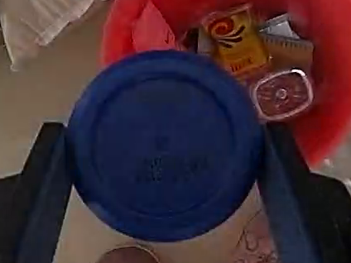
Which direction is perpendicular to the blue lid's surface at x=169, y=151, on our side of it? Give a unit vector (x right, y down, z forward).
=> [-0.02, -0.04, -1.00]
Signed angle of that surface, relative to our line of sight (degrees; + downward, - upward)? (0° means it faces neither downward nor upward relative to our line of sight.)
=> 0
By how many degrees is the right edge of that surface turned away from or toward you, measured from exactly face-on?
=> 2° toward me
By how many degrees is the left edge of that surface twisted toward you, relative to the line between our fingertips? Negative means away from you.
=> -2
